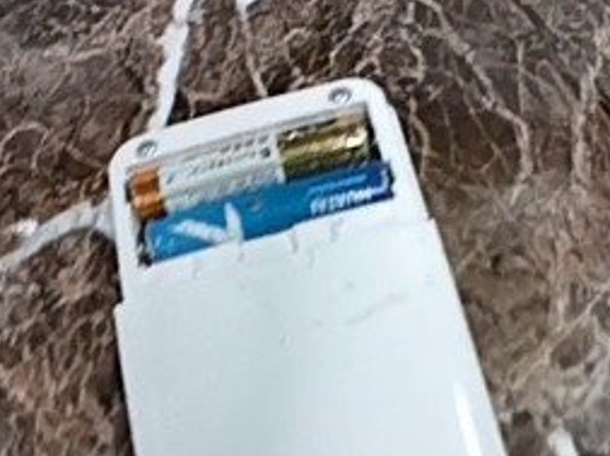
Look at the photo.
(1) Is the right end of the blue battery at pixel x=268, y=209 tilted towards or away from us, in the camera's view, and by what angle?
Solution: Towards by 3 deg
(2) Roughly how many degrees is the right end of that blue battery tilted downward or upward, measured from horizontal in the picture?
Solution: Up by 15 deg
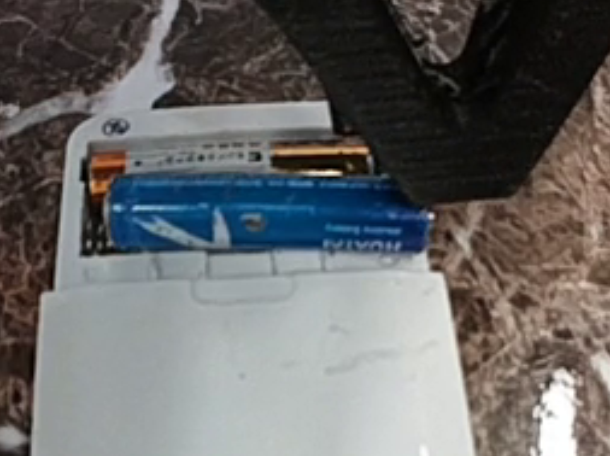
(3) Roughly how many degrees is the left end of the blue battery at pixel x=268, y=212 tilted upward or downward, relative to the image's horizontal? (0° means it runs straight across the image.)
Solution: Up by 1 deg
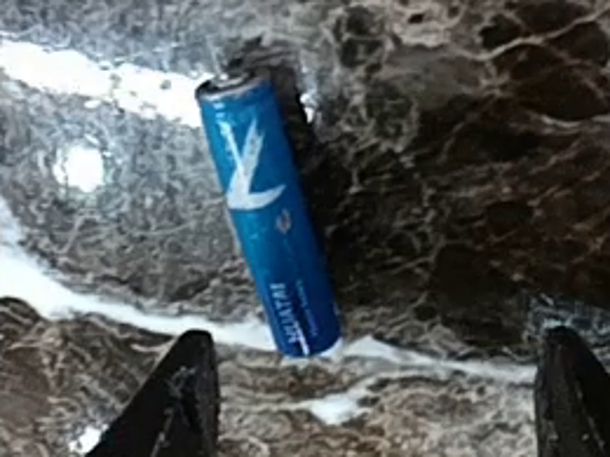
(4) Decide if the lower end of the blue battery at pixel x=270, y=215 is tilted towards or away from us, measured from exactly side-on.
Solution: Away
